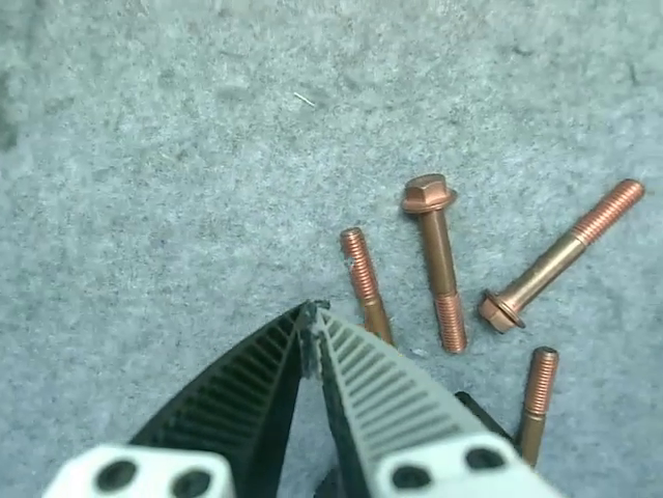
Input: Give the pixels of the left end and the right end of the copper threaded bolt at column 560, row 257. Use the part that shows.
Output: column 490, row 323 and column 638, row 181
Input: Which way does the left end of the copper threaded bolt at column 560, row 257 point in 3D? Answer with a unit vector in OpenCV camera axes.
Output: x=-0.69, y=0.71, z=0.10
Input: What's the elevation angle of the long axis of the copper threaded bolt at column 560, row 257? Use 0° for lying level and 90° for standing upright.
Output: 6°
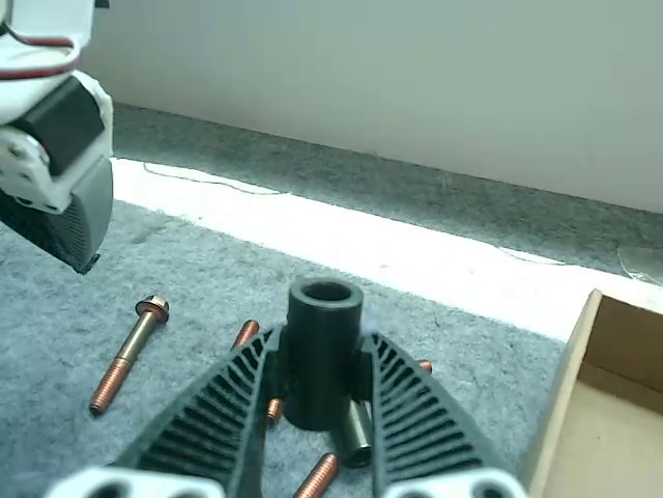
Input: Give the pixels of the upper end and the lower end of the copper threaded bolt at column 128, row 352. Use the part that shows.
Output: column 160, row 297 and column 92, row 414
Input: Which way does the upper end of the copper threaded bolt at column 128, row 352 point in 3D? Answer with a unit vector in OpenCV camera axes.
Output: x=0.15, y=-0.65, z=0.74
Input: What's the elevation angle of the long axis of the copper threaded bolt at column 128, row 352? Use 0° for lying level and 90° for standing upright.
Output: 5°
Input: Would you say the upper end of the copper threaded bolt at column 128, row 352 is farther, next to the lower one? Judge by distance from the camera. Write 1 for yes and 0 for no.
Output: 1
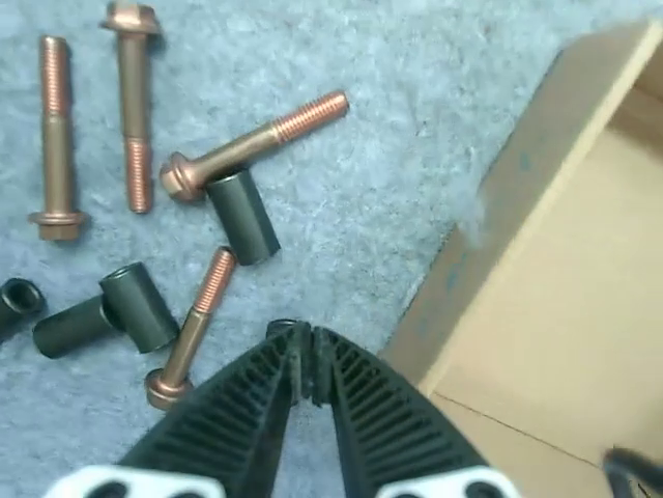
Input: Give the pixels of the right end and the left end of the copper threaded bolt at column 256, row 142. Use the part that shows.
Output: column 346, row 98 and column 164, row 187
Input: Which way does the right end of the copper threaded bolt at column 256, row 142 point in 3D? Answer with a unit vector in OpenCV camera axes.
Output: x=0.90, y=-0.43, z=-0.05
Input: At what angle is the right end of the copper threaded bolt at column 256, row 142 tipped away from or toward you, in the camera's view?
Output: 5° toward me
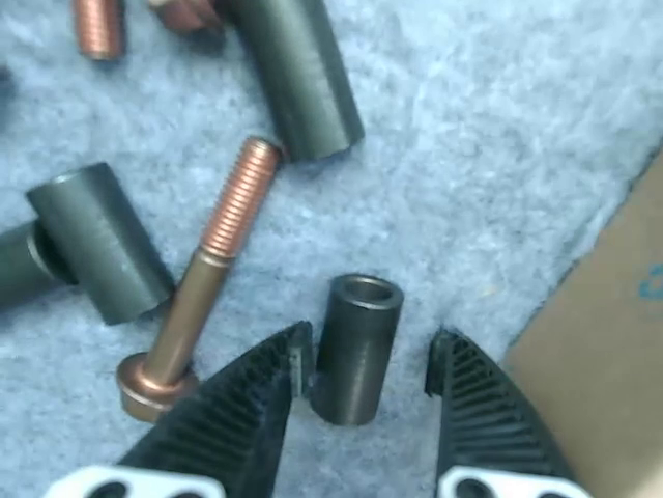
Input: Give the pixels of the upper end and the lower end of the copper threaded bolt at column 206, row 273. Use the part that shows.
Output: column 265, row 140 and column 141, row 419
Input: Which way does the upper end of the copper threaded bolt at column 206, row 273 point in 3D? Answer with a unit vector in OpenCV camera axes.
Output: x=0.44, y=-0.86, z=-0.27
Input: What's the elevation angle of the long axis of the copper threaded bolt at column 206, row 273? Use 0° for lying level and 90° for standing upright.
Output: 4°
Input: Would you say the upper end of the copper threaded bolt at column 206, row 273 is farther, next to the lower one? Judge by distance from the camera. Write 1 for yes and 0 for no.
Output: 0
